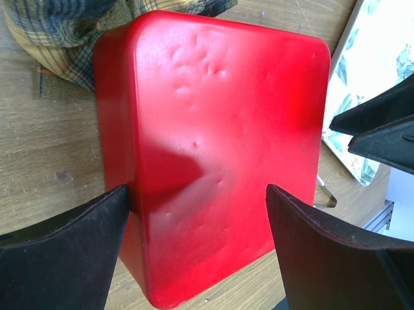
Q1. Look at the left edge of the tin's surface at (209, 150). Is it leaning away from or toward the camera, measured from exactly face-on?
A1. Toward the camera

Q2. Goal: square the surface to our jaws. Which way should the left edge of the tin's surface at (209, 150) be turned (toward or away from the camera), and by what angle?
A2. Turn it away from the camera by 36°

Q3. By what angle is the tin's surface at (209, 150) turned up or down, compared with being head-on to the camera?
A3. Down by 13°

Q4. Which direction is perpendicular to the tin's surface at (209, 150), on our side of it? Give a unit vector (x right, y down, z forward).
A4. (0.59, 0.20, -0.78)

